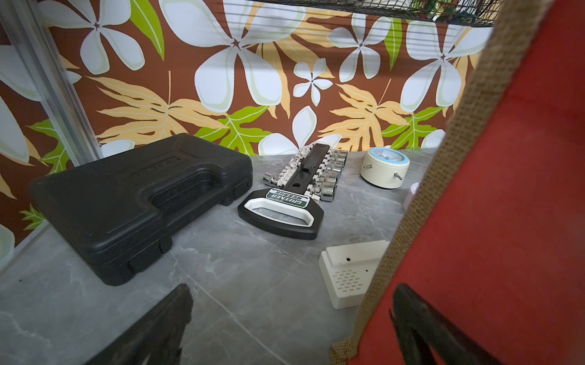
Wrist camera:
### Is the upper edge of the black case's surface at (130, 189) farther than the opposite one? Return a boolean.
true

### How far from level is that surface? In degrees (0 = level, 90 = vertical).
0 deg

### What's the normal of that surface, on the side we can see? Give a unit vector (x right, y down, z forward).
x=0.06, y=-0.84, z=-0.55

